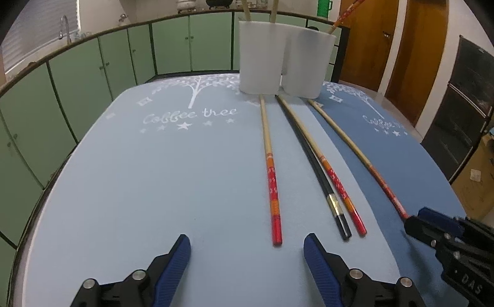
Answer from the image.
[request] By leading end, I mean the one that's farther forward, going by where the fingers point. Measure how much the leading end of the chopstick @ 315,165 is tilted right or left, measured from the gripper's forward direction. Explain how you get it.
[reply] Ends: upper 275,95; lower 347,240
Axis, lower to upper (right, down, forward): (-0.12, -0.64, 0.76)
Fingers: (-0.01, -0.10, 1.00)
Result: left by 8°
